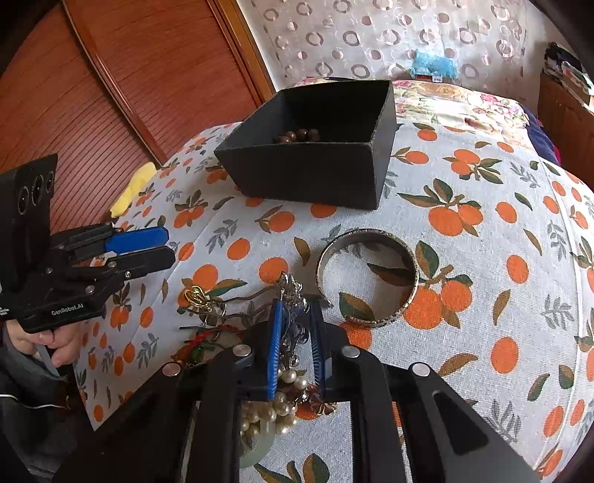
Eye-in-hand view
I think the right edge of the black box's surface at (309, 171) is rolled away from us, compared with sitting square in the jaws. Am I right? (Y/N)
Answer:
N
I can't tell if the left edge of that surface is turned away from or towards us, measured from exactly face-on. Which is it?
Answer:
Away
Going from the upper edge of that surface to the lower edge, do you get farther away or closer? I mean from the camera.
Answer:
Farther away
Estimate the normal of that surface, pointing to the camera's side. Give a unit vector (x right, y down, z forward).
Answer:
x=-0.40, y=0.81, z=-0.43
